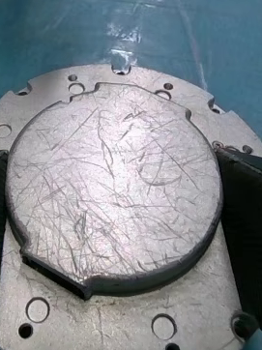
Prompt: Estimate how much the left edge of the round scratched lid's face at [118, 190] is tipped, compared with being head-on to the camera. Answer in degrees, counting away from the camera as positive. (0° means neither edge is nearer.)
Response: -4

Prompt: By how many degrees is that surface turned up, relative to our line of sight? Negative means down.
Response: 29

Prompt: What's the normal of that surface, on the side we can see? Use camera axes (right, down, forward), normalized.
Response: [0.09, -0.52, -0.85]

